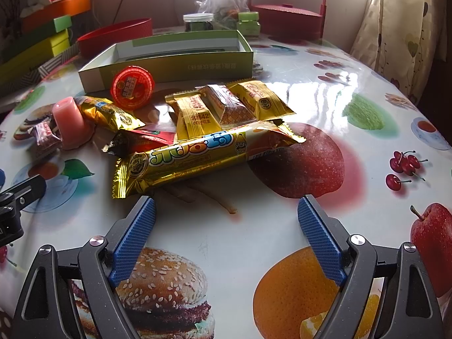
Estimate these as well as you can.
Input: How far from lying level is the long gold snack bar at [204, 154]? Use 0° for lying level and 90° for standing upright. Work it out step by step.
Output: Ends: left [108, 181]; right [301, 127]
Axis, right to left (right, down, forward): x=-0.94, y=0.29, z=-0.19
Up: x=-0.01, y=-0.64, z=-0.77
Result: 2 degrees
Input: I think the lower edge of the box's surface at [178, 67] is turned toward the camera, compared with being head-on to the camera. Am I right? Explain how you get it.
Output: Normal (right, down, forward): x=0.08, y=0.76, z=-0.64
Result: no
